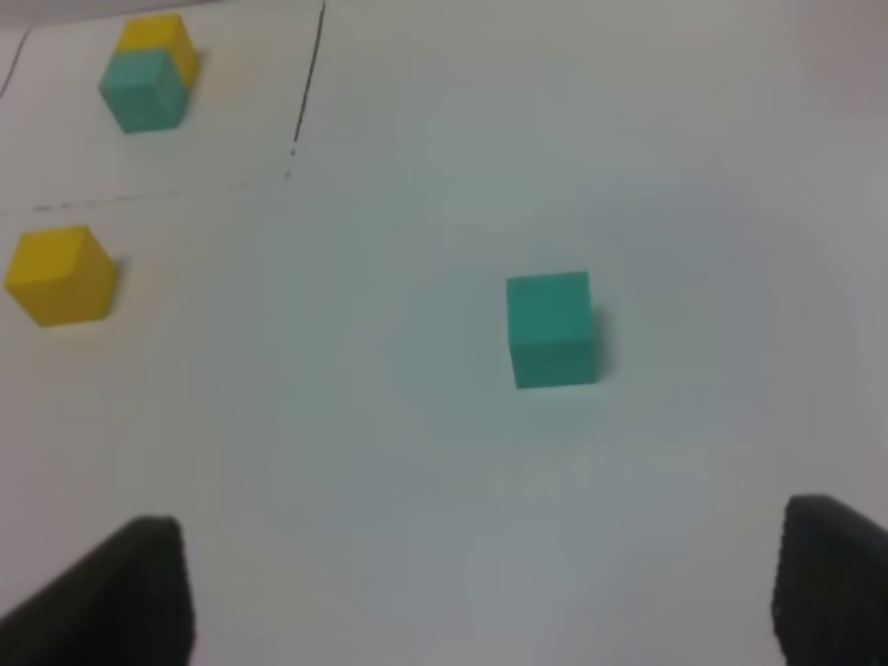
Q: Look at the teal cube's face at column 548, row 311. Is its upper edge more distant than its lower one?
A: yes
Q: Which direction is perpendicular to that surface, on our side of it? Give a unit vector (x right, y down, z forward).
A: [-0.18, -0.55, -0.82]
